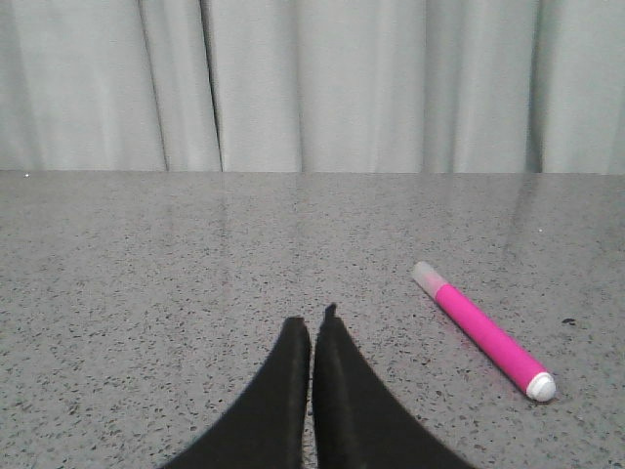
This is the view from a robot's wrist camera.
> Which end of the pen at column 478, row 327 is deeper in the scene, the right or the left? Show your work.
Ends: right column 552, row 398; left column 415, row 265
Axis, left to right (right, down, forward): (0.25, 0.37, -0.89)
Result: the left end
